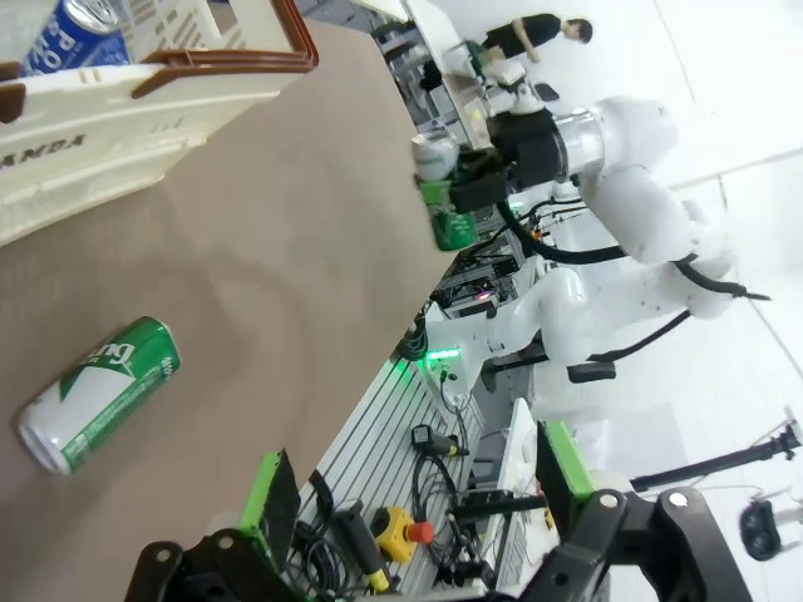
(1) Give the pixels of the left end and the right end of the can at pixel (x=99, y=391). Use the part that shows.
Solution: (x=35, y=457) and (x=167, y=328)
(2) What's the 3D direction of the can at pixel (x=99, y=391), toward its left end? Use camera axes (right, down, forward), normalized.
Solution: x=-0.29, y=0.50, z=-0.82
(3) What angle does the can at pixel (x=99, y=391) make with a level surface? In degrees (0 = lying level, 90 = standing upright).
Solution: 0 deg
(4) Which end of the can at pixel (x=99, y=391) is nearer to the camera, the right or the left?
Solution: left
